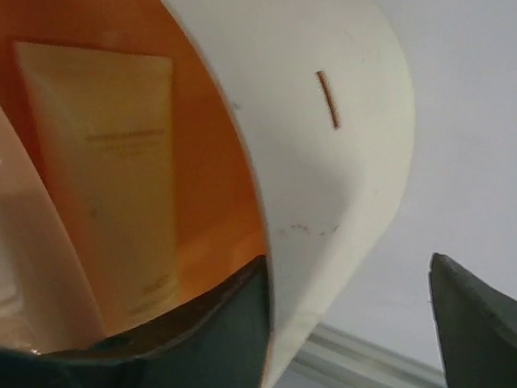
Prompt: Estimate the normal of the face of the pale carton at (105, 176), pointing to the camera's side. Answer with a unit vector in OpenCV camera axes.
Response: [0.64, -0.05, -0.77]

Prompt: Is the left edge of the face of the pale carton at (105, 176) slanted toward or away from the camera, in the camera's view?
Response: Toward

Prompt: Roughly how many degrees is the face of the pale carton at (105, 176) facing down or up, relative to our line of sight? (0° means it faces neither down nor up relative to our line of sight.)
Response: 5 degrees up

